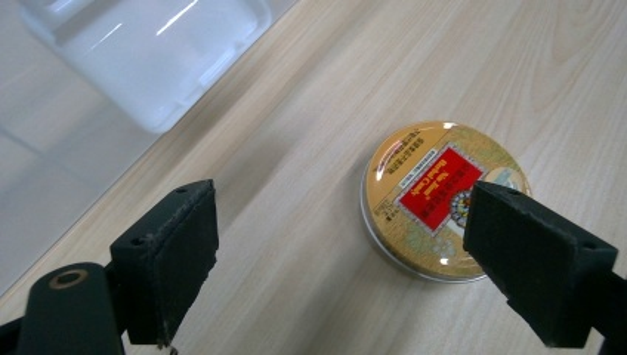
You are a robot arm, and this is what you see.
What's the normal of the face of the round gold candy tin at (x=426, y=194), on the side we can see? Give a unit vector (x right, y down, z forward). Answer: [0.00, -0.40, -0.92]
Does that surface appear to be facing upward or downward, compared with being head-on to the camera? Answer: up
